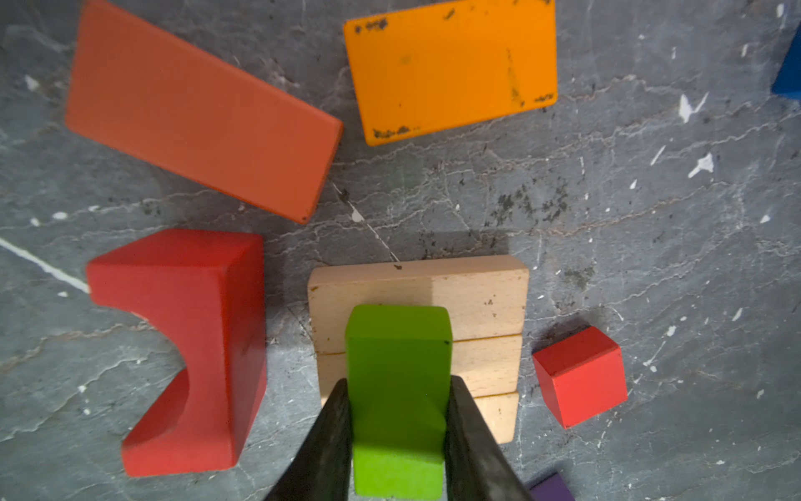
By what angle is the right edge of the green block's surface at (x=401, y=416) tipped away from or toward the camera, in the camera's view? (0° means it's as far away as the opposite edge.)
away by 1°
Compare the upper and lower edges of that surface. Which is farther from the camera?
lower
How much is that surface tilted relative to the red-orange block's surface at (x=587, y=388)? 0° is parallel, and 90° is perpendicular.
7°
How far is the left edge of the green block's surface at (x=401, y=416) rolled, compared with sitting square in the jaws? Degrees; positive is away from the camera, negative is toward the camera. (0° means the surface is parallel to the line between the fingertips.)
0
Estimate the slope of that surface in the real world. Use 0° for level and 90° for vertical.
8°
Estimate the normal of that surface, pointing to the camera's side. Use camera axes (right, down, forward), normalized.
x=0.01, y=0.33, z=-0.94
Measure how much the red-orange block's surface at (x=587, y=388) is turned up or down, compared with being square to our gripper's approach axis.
up by 10°
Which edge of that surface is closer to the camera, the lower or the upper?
upper
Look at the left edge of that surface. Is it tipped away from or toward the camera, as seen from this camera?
toward
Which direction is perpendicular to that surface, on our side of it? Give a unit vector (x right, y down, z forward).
x=0.12, y=0.32, z=-0.94
